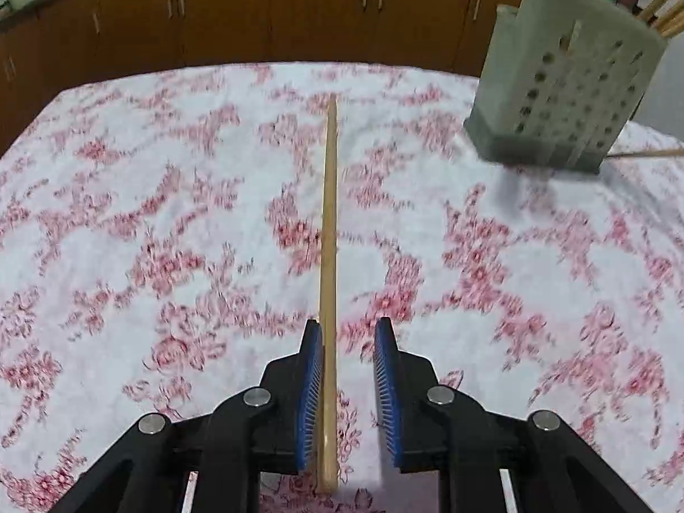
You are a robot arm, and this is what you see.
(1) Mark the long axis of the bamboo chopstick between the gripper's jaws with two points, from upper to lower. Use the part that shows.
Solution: (332, 95) and (330, 494)
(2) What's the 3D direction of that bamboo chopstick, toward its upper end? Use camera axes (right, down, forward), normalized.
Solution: [-0.01, -0.80, 0.60]
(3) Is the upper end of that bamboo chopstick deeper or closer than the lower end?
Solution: deeper
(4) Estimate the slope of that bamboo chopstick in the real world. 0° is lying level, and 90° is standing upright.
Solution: 0 degrees
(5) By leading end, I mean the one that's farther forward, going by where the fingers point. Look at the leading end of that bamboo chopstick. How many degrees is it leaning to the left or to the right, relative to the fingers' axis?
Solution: left by 1 degree
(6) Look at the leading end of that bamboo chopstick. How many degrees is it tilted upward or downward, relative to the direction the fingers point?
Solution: up by 35 degrees
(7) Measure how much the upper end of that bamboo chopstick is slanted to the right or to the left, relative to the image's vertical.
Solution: 0 degrees
